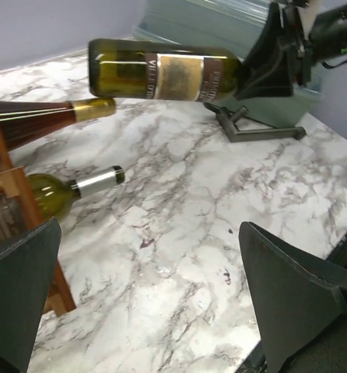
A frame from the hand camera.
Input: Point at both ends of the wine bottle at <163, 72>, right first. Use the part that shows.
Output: <238, 78> and <88, 67>
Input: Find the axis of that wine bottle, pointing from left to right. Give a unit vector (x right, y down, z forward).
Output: x=0.98, y=0.02, z=0.19
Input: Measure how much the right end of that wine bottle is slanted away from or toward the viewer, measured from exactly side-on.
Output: Away by 9 deg.
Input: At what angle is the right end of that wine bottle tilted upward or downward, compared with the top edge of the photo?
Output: Down by 4 deg.
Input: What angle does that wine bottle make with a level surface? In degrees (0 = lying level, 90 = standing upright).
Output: 3 deg.
